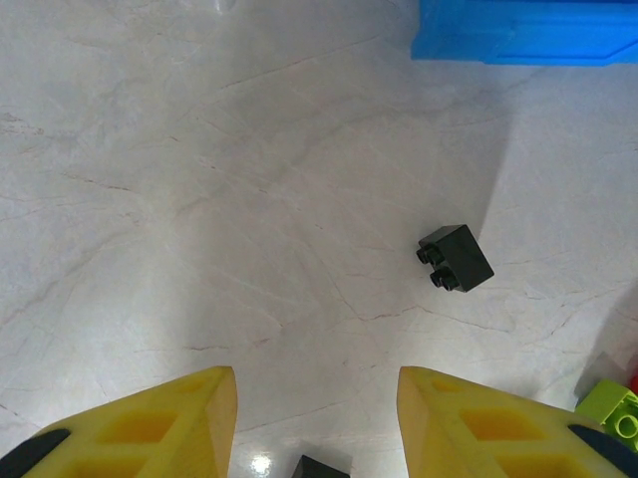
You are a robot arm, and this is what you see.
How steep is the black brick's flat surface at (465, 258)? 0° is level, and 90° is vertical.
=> 3 degrees
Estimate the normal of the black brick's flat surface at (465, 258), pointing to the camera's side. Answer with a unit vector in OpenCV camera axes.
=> x=0.02, y=-0.02, z=-1.00
